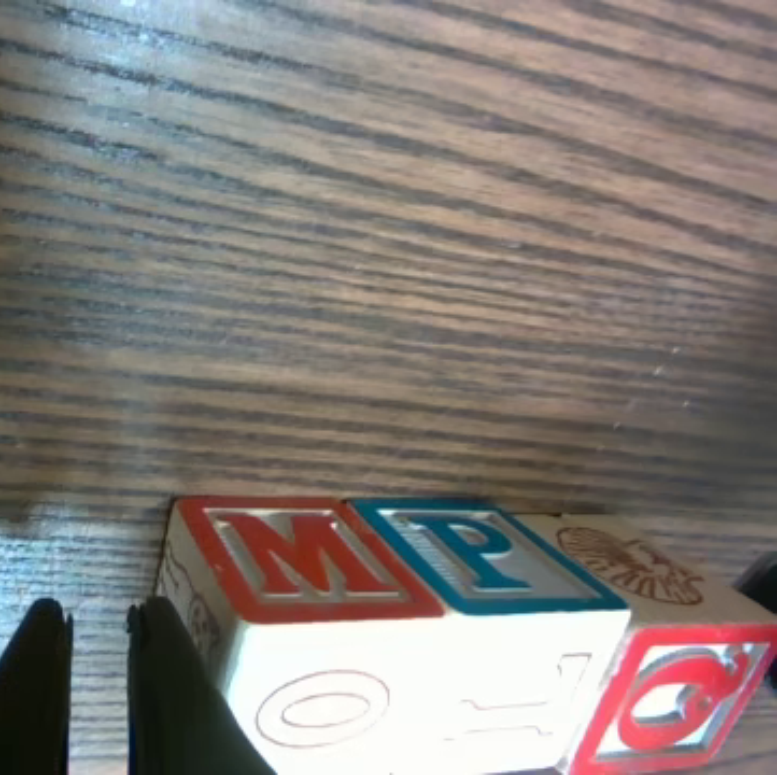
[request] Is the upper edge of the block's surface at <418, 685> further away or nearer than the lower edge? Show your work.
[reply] Normal (right, down, forward): x=0.55, y=0.33, z=-0.77
Result: nearer
